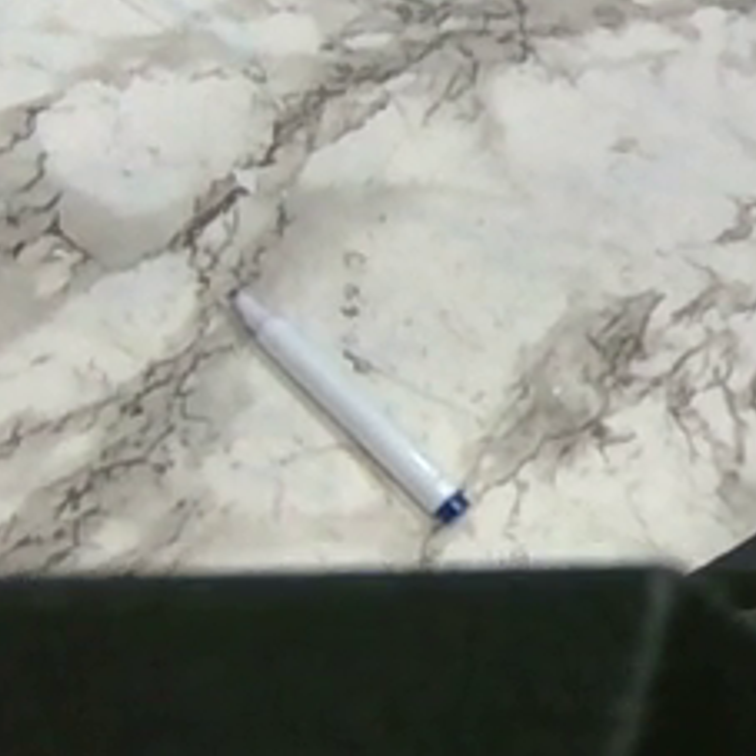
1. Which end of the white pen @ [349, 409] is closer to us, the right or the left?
Right
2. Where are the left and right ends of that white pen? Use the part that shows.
[236, 296] and [457, 516]
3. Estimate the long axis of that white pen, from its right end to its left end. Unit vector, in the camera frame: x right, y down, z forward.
[-0.66, -0.73, 0.18]
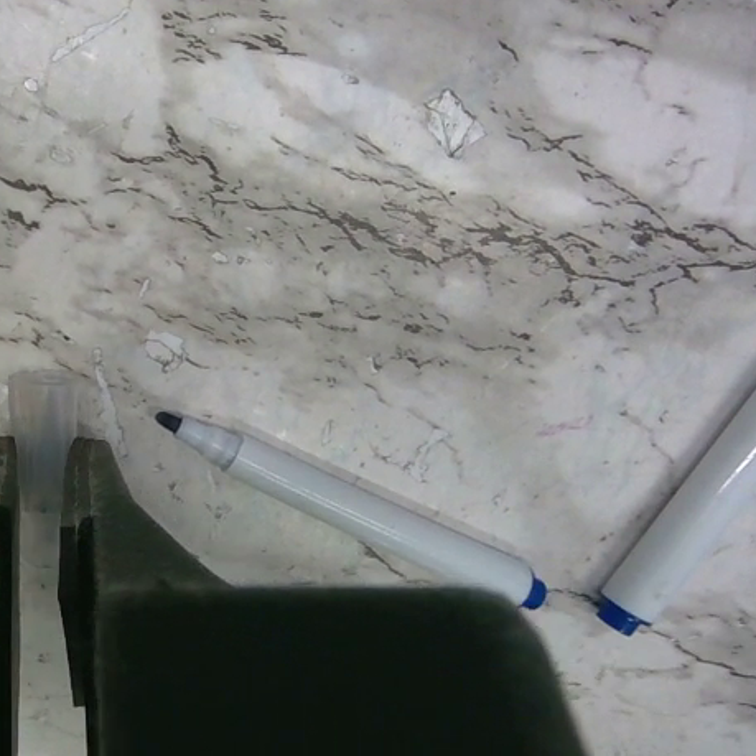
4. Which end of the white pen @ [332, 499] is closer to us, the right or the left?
Left
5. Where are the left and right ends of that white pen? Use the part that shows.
[156, 417] and [544, 599]
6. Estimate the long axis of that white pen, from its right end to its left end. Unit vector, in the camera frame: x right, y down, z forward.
[-0.81, -0.42, -0.40]
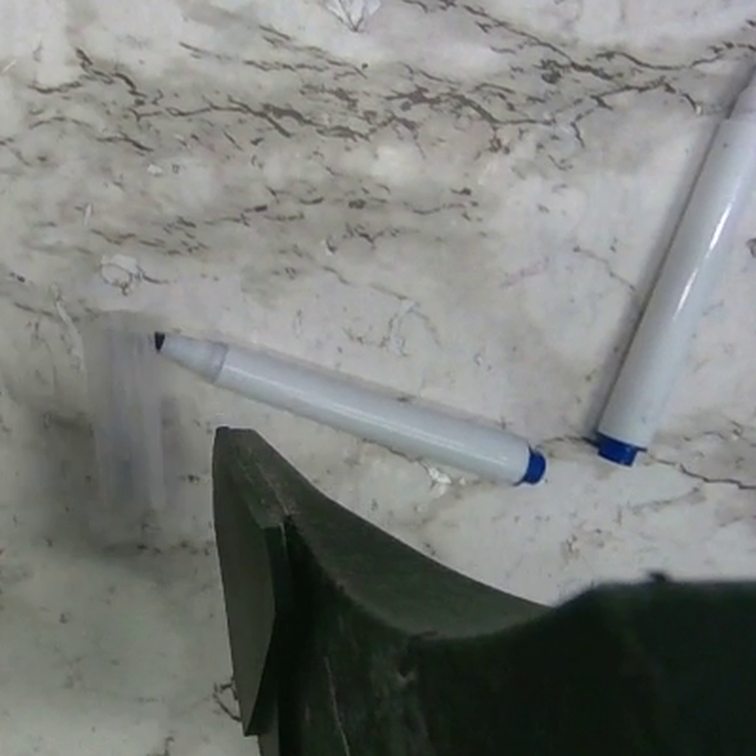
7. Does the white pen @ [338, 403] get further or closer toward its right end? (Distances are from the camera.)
Further
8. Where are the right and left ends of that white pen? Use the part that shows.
[543, 473] and [154, 340]
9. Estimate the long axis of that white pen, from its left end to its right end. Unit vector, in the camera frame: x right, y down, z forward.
[0.88, 0.31, 0.35]
